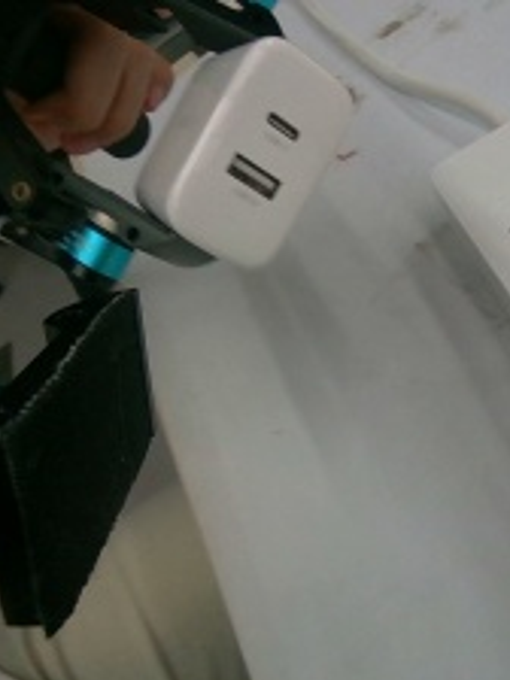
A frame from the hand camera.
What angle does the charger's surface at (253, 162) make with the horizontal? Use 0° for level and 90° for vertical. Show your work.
Normal (right, down, forward): [0.19, 0.23, -0.95]
Up: [-0.51, -0.55, -0.65]
Result: 67°
